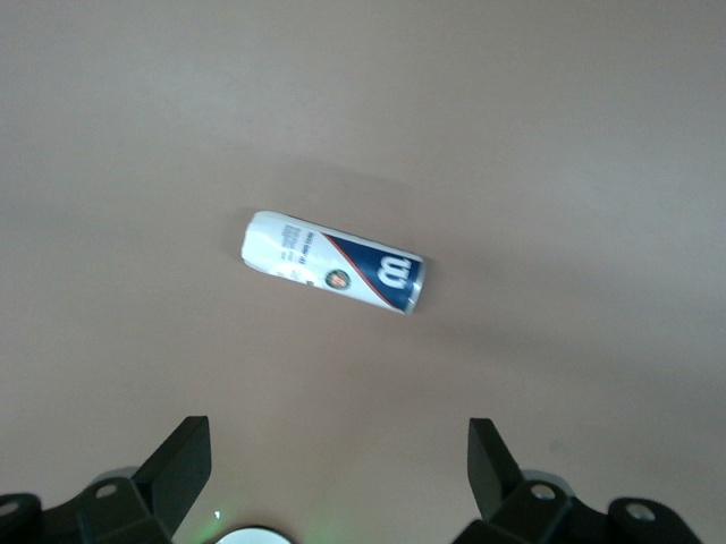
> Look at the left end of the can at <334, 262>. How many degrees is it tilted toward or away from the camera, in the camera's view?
1 degree toward.
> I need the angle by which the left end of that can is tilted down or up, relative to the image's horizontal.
20 degrees up.
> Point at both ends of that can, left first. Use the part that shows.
<246, 230> and <419, 293>
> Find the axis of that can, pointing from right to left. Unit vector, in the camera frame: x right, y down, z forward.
(-0.94, -0.34, -0.08)
